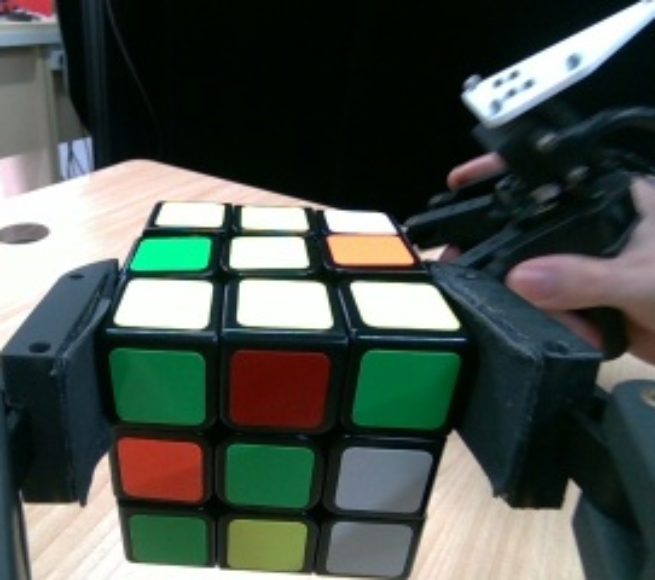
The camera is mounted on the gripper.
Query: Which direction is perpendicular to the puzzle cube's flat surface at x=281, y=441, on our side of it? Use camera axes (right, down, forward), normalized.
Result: (0.14, 0.45, -0.88)
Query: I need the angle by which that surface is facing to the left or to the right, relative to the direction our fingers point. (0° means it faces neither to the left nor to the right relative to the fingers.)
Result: Left by 2 degrees.
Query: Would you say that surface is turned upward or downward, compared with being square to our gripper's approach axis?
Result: Down.
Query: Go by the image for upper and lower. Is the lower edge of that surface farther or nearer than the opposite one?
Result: Farther.
